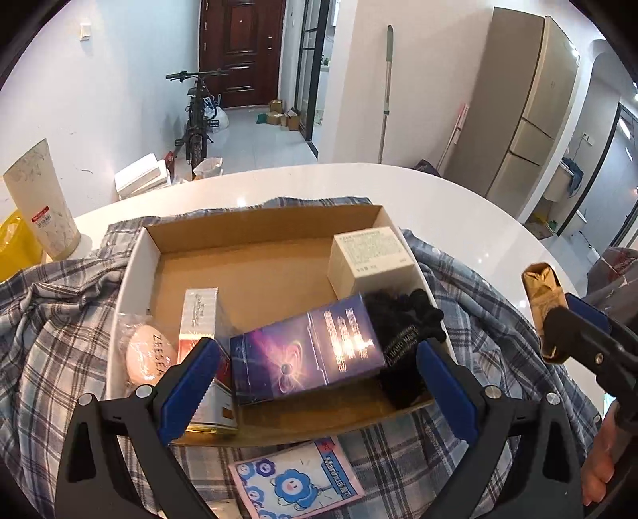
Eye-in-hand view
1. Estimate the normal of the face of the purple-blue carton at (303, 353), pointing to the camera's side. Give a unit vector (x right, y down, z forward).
(-0.29, -0.54, -0.79)
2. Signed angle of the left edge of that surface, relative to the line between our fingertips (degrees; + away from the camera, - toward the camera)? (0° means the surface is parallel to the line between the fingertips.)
18
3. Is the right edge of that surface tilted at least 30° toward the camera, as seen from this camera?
no
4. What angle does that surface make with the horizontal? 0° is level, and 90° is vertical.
25°
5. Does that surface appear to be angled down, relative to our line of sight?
no
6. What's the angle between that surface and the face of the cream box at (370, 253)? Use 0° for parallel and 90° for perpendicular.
22°
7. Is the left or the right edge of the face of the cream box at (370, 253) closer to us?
left
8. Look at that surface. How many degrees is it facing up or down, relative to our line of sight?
up by 41°
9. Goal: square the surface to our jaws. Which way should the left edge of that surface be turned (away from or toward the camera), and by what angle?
turn it away from the camera by 4°
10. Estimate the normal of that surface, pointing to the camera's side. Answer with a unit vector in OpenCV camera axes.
(0.09, -0.62, -0.78)
